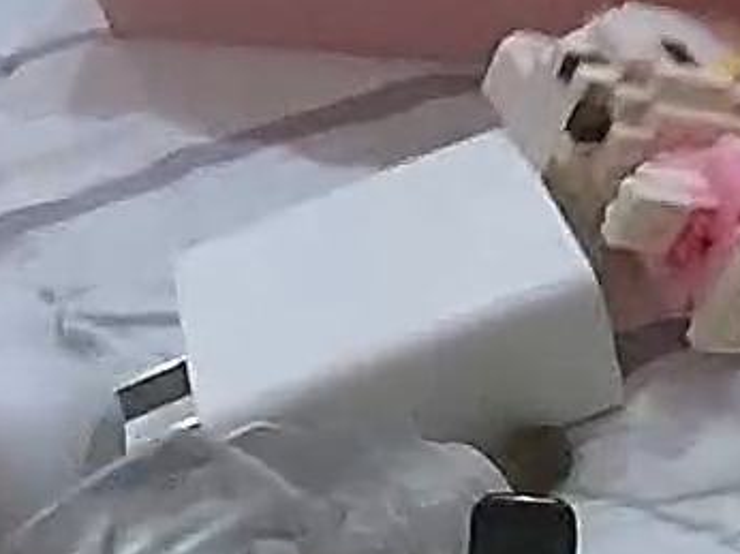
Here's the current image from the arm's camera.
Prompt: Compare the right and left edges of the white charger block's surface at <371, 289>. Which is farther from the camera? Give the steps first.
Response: Normal (right, down, forward): [-0.29, -0.72, -0.63]
Result: Left

